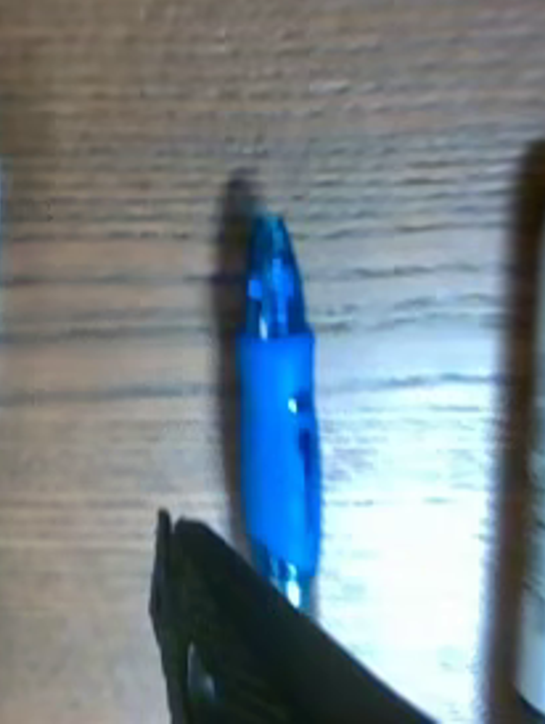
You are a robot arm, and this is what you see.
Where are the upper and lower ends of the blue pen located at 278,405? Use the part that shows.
267,214 and 289,610
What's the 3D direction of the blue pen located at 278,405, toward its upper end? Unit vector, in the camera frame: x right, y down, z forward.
[-0.03, -0.94, -0.34]
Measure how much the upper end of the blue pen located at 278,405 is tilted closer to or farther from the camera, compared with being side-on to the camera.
closer to the camera by 24°
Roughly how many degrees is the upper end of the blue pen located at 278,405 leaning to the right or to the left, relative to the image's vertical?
to the left by 3°
